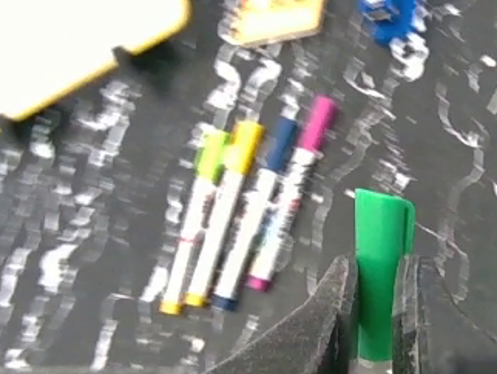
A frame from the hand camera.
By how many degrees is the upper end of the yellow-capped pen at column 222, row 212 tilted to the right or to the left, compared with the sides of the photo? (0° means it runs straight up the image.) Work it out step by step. Ends: upper column 251, row 121; lower column 193, row 305
Result: right by 17°
